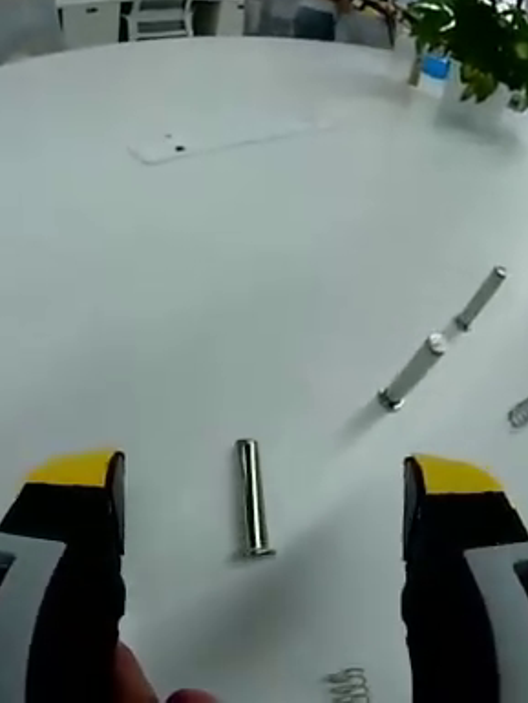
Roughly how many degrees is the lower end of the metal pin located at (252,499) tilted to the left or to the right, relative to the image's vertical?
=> 5 degrees right
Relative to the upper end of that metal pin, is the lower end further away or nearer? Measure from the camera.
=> nearer
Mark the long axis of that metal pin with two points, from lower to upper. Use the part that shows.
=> (258,557) and (247,440)
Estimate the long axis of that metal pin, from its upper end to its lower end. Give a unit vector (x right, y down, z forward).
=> x=0.09, y=0.80, z=-0.59
